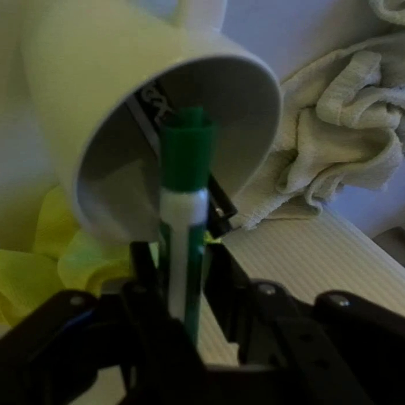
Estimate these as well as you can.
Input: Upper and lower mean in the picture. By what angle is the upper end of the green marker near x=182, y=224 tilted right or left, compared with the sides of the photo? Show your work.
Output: Ends: upper x=185, y=107; lower x=180, y=343
Result: 1 deg right
